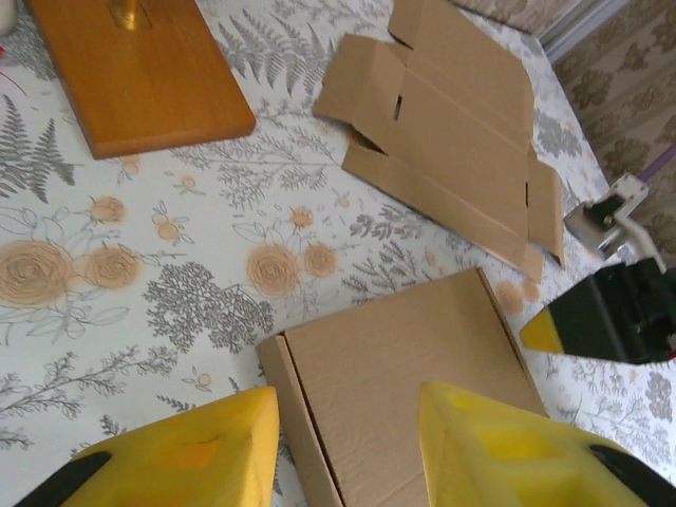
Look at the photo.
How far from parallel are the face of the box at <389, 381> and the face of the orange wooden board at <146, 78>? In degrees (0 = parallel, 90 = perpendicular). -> 1 deg
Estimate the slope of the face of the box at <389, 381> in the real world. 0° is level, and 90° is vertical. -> 1 deg
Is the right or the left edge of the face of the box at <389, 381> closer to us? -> left
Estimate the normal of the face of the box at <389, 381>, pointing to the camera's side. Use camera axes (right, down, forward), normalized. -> [0.48, -0.34, -0.81]
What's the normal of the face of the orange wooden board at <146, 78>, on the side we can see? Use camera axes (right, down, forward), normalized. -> [0.48, -0.36, -0.80]
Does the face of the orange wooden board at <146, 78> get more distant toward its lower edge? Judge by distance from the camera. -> no
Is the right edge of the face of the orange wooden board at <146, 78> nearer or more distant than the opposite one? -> more distant
